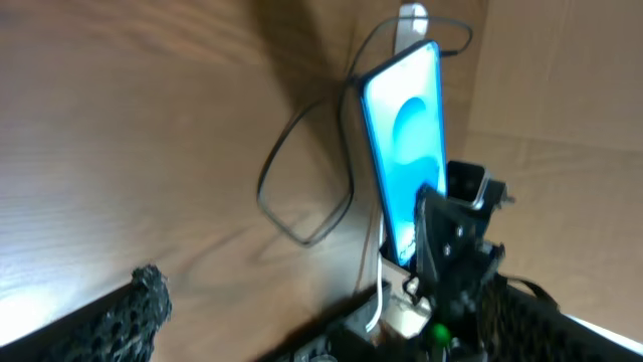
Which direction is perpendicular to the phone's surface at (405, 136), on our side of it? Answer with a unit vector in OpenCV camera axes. x=0.58, y=0.32, z=-0.75
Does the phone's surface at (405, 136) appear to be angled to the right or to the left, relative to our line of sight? Right.
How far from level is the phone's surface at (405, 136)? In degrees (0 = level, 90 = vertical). 14 degrees.
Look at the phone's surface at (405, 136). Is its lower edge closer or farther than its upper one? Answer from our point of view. Farther.
